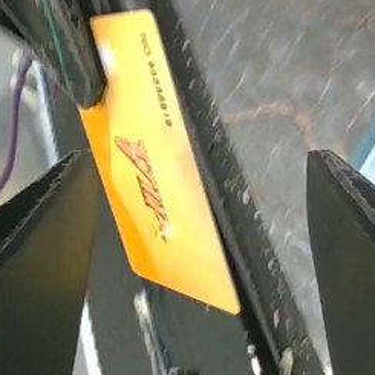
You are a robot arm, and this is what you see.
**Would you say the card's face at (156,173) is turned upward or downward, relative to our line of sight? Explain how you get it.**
Normal (right, down, forward): [-0.73, 0.43, -0.53]
Result: Downward

